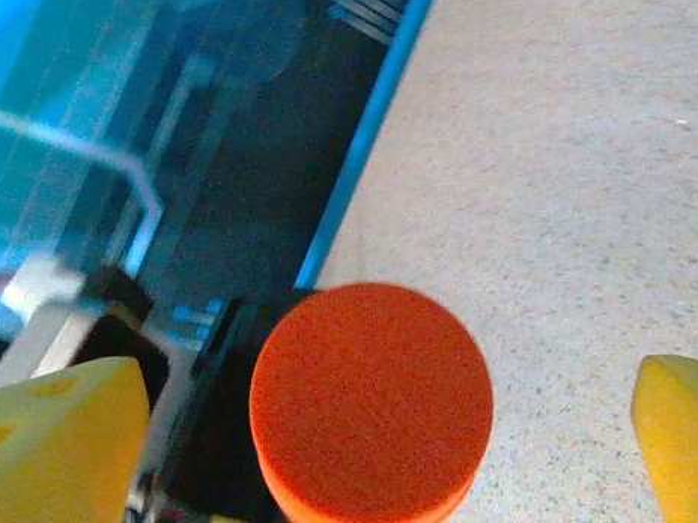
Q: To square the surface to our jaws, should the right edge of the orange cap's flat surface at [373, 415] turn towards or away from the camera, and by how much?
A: turn it towards the camera by 3°
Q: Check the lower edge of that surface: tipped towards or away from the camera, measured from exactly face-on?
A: towards the camera
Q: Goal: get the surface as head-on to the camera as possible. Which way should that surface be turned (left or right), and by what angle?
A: turn it left by 2°
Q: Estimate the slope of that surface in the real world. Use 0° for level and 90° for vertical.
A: 55°
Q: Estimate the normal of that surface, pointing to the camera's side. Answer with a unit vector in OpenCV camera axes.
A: x=0.00, y=-0.48, z=-0.88
